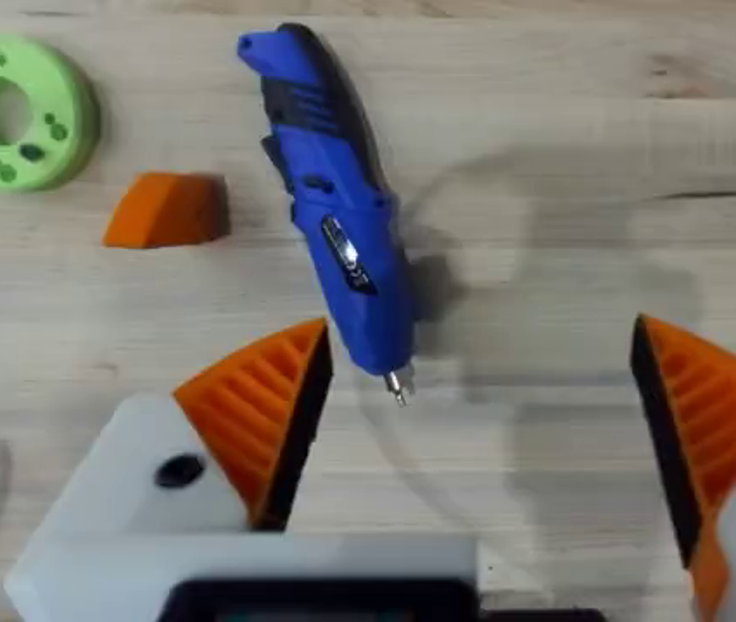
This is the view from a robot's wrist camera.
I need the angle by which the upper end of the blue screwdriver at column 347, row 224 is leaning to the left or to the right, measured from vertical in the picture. 18 deg to the left
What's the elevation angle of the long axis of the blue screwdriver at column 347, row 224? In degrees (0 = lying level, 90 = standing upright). 3 deg
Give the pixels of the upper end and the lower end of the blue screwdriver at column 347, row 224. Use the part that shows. column 282, row 25 and column 406, row 404
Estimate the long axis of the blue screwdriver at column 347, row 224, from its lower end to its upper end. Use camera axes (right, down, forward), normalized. x=-0.31, y=-0.95, z=-0.04
